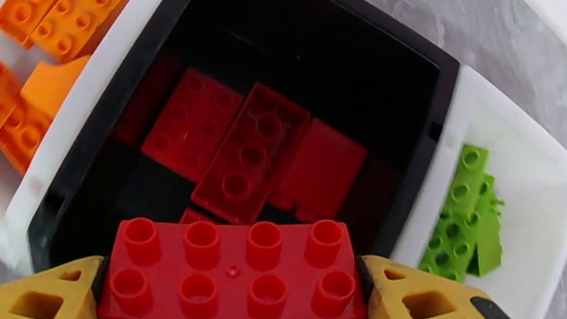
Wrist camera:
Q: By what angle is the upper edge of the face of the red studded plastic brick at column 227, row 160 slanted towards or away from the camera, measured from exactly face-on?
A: 5 deg away from the camera
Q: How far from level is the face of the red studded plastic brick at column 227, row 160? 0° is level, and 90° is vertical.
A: 4 deg
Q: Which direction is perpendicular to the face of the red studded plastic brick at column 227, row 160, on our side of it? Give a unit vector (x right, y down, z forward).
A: [0.15, -0.09, -0.98]
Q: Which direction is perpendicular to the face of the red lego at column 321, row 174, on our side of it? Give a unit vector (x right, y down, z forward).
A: [0.22, -0.05, -0.97]
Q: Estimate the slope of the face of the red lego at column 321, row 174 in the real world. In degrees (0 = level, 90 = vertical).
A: 1 deg
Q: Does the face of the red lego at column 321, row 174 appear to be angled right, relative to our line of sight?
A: Yes
